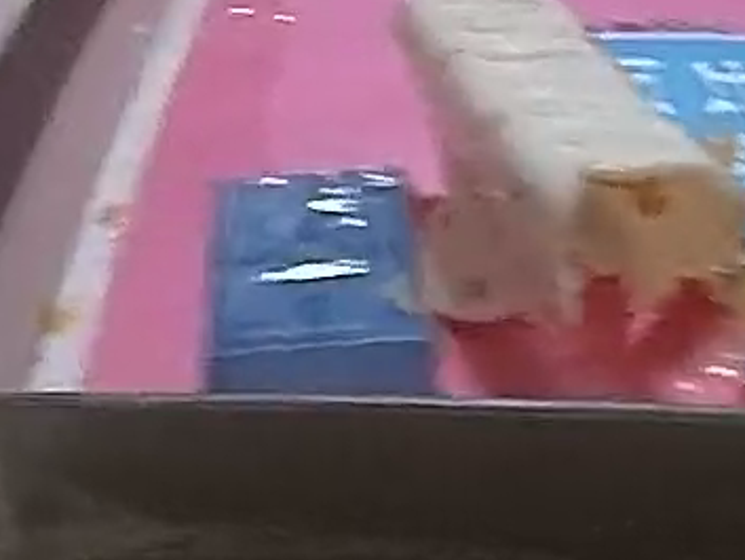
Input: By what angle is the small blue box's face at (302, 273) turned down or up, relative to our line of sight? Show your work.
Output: Normal (right, down, forward): x=-0.05, y=-0.75, z=-0.66
Result: 49° up
